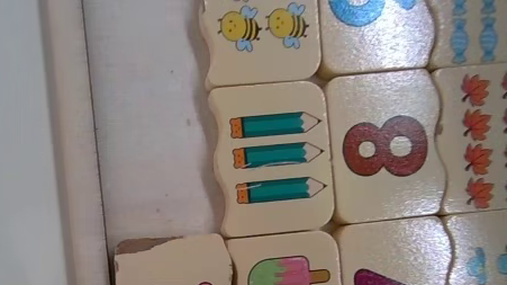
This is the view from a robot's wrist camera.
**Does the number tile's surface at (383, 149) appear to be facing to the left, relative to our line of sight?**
No

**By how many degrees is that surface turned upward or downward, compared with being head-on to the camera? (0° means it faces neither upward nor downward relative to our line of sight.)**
13 degrees up

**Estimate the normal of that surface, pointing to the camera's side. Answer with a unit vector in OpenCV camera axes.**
[0.26, -0.23, -0.94]

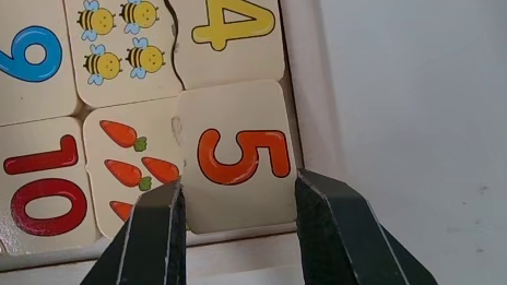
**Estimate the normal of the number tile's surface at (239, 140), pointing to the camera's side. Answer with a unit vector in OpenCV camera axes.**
[0.01, -0.22, -0.97]

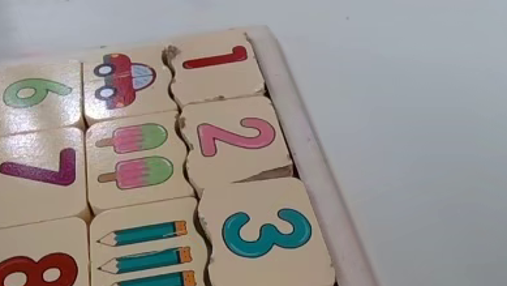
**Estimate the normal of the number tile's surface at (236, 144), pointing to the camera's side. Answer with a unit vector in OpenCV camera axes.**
[-0.01, -0.77, -0.64]

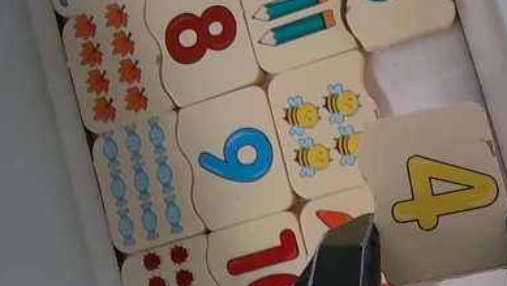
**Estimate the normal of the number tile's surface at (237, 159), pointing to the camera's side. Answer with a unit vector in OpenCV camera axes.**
[-0.39, -0.09, -0.92]

